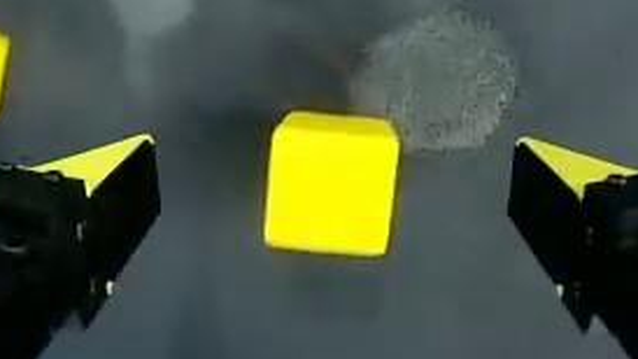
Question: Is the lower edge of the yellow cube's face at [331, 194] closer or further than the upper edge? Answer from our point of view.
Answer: further

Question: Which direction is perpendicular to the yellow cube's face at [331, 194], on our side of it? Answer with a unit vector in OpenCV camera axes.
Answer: (-0.02, 0.22, -0.98)

